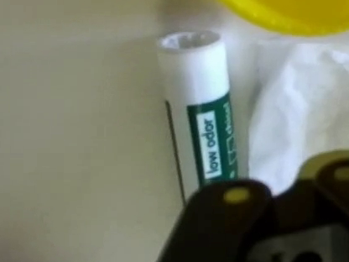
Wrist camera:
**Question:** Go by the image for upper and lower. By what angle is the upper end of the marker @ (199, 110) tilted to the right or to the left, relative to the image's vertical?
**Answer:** 9° to the left

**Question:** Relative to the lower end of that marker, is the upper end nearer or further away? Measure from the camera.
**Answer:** Nearer

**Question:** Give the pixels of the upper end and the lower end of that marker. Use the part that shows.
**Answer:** (186, 31) and (212, 191)

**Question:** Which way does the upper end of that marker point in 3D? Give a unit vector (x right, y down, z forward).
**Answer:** (-0.17, -0.88, -0.44)

